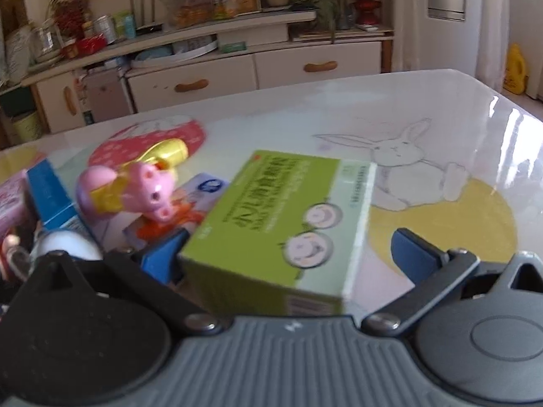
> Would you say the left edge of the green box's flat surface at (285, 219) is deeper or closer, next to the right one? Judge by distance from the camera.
Deeper
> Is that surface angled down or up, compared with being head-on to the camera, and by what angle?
43 degrees up
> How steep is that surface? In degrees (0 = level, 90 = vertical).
2 degrees
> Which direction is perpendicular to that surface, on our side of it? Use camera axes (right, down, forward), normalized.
[-0.15, -0.71, -0.69]
